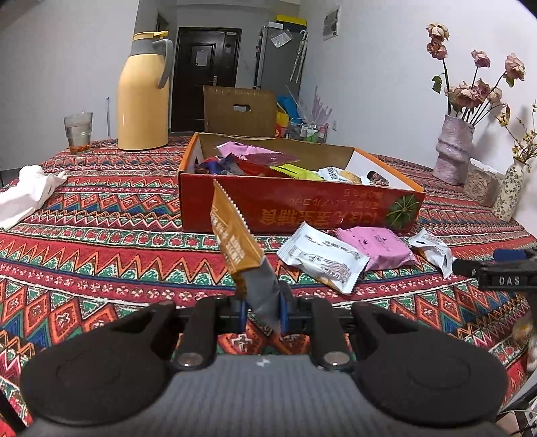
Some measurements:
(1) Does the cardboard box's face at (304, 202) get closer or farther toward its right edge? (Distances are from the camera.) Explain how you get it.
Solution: Normal (right, down, forward): x=0.18, y=0.54, z=-0.82
Result: farther
